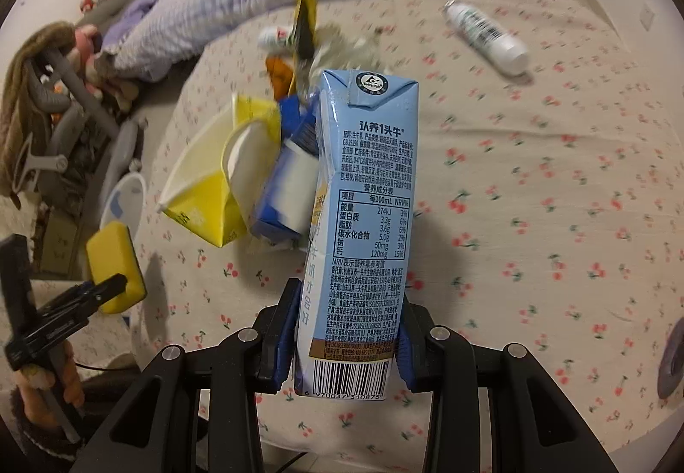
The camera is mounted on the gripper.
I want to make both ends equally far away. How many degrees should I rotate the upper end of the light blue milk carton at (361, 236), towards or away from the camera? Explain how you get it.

Ends: upper (374, 71); lower (342, 401)
Axis, lower to upper (right, down, forward): (0.09, -0.99, -0.07)
Result: Turn it away from the camera by 6°.

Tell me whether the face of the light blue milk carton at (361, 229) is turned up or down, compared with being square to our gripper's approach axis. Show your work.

Normal (right, down, forward): (0.08, 0.08, -0.99)
Fingers: (0.00, -0.32, 0.95)
Result: Up.

